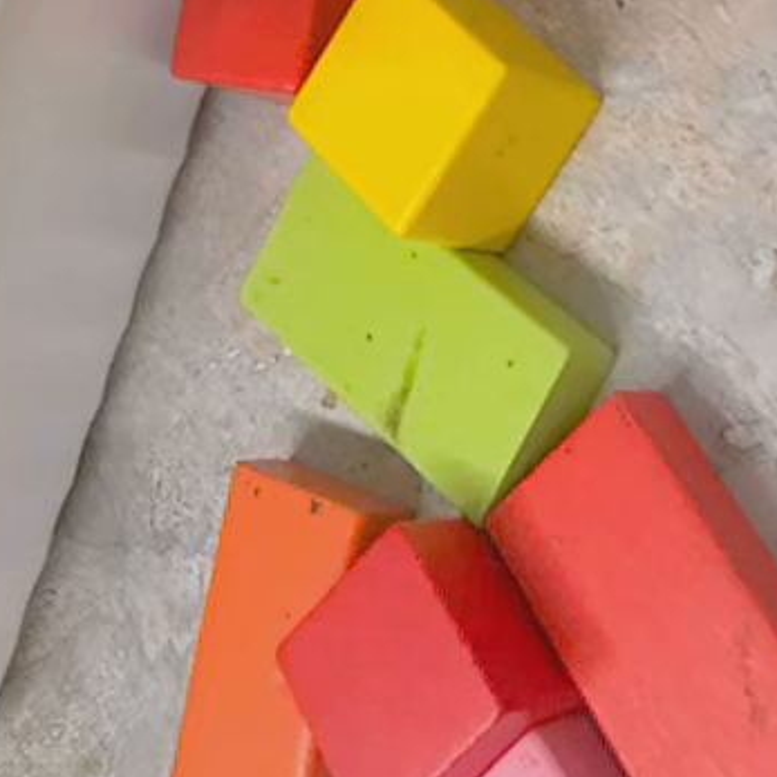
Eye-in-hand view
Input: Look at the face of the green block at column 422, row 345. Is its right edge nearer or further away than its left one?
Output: nearer
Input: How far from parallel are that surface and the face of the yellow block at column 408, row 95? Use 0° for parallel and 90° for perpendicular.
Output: 1°
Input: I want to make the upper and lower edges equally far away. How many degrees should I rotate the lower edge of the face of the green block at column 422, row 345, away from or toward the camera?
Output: turn it 1° away from the camera
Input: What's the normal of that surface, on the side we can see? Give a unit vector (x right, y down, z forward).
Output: (-0.61, 0.01, -0.79)
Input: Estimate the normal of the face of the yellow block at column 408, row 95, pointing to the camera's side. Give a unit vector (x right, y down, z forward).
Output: (-0.60, 0.02, -0.80)
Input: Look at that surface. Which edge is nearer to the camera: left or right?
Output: right
